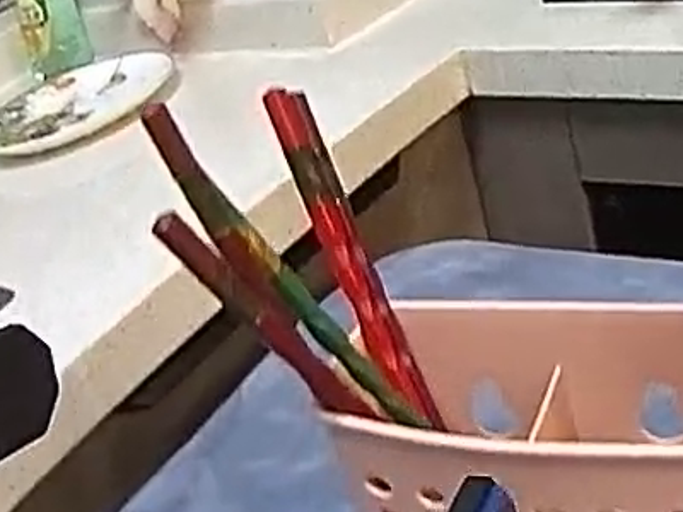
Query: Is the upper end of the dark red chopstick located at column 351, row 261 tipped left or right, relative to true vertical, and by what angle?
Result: left by 7 degrees
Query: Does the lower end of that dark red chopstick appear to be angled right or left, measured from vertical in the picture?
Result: right
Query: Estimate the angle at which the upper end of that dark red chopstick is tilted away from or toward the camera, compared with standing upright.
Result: away from the camera by 27 degrees
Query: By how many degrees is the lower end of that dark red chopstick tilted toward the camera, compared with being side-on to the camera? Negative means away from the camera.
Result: -1
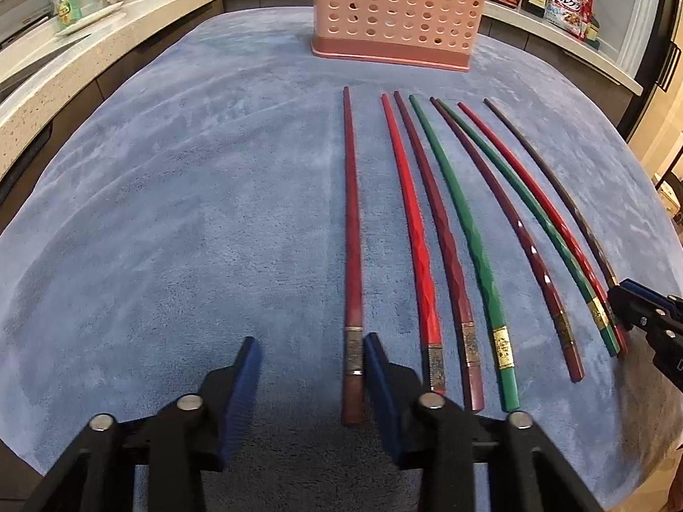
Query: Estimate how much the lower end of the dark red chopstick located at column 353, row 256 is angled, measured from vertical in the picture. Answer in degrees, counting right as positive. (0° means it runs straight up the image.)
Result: 1
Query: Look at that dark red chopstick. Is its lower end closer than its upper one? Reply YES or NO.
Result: YES
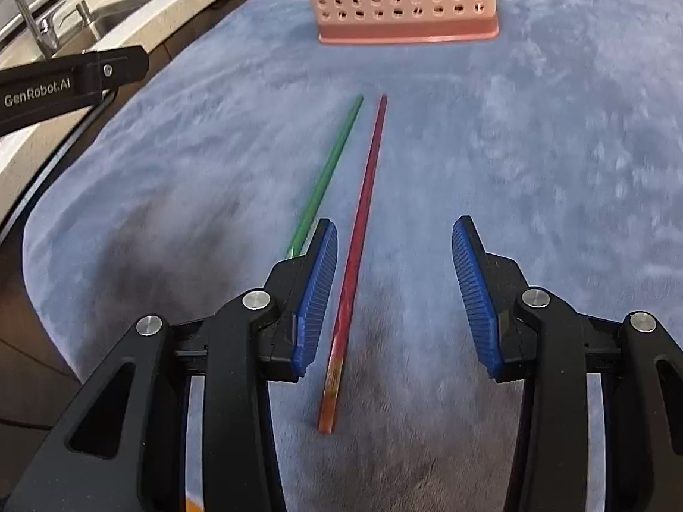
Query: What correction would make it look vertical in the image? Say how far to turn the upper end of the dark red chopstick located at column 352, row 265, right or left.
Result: turn it left by 10 degrees
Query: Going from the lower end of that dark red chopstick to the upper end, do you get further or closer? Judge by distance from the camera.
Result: further
